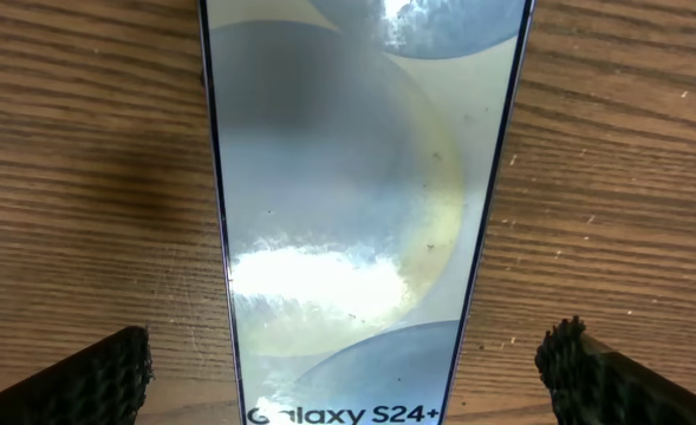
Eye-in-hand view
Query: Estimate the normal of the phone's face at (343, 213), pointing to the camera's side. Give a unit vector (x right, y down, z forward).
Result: x=0.08, y=0.41, z=-0.91
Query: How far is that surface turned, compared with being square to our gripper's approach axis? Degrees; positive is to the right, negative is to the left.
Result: 3
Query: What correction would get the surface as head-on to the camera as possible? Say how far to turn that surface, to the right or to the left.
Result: turn it 4° left
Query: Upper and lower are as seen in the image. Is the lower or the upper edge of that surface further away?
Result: lower
